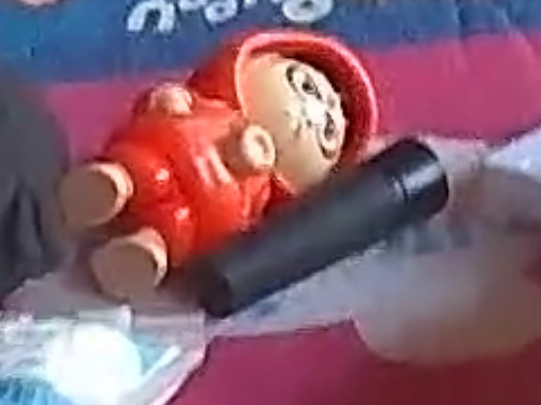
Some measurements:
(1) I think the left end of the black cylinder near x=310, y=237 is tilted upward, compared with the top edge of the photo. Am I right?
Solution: No
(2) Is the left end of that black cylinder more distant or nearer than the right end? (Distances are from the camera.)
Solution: Nearer
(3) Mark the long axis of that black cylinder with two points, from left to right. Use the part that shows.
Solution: x=174, y=310 and x=448, y=166
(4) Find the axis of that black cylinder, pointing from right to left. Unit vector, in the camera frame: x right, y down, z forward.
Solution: [-0.76, 0.37, -0.53]
